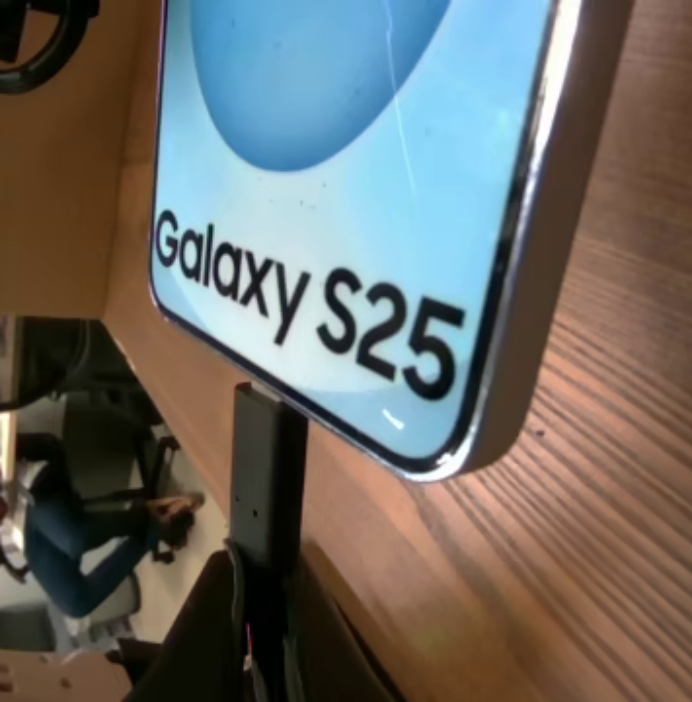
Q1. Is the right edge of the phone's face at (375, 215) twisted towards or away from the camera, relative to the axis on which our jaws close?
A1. Towards the camera.

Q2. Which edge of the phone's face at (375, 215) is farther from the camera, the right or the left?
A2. The left edge.

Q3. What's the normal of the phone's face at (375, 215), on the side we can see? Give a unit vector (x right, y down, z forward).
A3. (-0.73, 0.07, -0.68)

